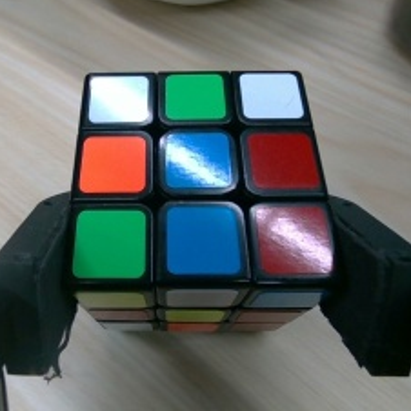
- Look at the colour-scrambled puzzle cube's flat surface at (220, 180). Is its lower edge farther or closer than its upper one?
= closer
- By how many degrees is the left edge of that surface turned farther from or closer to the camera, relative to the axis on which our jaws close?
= 3 degrees farther
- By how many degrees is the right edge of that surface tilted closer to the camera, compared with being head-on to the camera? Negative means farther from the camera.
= -6
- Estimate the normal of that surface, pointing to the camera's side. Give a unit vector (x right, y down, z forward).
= (0.07, -0.41, -0.91)
